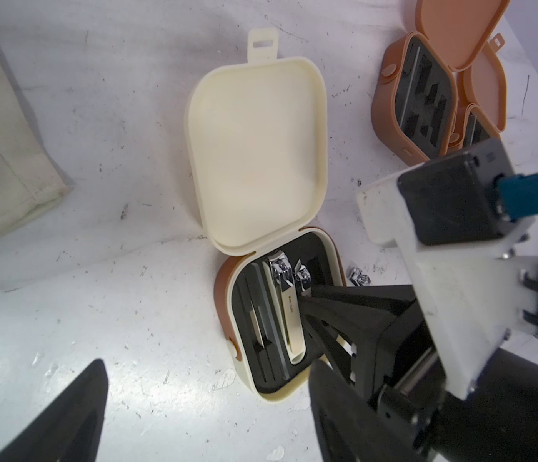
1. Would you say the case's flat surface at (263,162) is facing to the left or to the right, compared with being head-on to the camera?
Right
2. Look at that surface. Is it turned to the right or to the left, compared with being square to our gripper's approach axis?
Right
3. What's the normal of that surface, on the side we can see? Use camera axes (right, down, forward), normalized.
(0.62, 0.21, -0.75)
